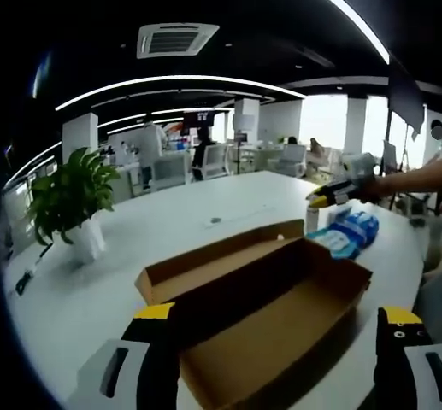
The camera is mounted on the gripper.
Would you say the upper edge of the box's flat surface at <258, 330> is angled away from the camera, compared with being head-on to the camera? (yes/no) Yes.
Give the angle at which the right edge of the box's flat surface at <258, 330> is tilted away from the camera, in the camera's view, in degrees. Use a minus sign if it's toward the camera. -1
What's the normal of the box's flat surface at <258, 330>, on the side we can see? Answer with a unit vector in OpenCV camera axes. [-0.08, -0.93, -0.36]
